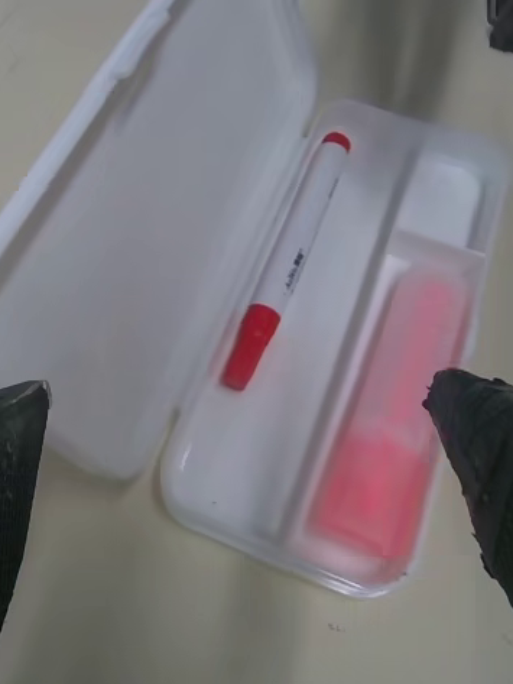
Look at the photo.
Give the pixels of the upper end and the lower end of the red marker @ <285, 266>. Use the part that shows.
<341, 133> and <232, 389>
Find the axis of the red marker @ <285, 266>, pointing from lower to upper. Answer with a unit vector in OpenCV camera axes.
(0.35, -0.84, 0.41)
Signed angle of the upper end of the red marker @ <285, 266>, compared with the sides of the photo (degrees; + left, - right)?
-23
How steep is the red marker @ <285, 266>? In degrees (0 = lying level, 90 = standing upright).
0°.
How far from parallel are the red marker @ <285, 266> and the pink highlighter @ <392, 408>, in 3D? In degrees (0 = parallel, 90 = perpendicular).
1°.
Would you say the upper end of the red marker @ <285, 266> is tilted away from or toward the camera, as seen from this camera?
Away from the camera.
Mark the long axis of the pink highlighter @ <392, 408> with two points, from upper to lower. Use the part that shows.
<433, 269> and <350, 547>
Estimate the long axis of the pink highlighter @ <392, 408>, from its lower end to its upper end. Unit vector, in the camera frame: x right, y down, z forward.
(0.35, -0.83, 0.43)
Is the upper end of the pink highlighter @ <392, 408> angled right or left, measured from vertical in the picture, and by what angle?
17° right.
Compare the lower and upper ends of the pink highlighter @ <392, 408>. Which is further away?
The upper end.
